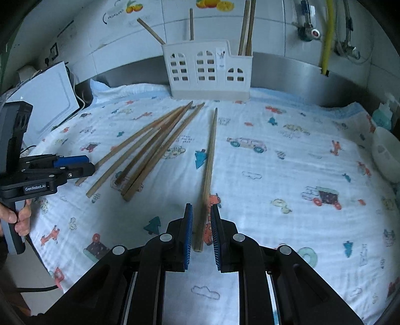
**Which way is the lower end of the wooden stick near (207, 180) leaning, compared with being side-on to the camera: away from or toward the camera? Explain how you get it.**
Ends: lower (197, 251); upper (216, 108)
Axis, upper to lower (right, down, forward): [-0.13, 0.72, -0.69]
Result: toward

